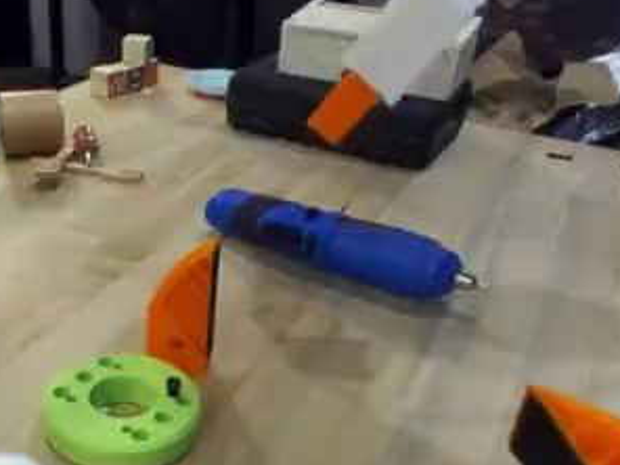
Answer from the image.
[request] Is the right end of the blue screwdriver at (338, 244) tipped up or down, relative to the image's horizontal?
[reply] down
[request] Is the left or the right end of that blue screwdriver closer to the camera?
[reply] the right end
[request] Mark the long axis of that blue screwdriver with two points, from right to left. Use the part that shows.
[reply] (477, 288) and (207, 202)
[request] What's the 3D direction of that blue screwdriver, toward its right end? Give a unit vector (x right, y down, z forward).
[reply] [0.87, 0.29, -0.39]
